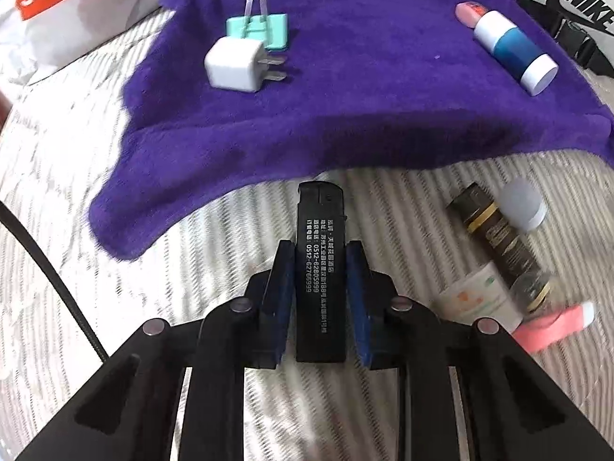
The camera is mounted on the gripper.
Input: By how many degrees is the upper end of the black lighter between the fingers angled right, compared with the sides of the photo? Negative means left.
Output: 0
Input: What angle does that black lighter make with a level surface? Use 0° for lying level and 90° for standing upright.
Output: 4°.
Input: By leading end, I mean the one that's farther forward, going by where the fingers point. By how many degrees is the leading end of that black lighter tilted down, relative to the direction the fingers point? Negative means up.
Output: -50
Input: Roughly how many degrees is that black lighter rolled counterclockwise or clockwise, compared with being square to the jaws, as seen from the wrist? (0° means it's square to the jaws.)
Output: 0°.
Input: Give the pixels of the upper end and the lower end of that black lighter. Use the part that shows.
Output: 320,181 and 321,363
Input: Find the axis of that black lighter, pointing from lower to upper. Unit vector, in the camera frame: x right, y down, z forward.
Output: [0.01, -0.97, 0.24]
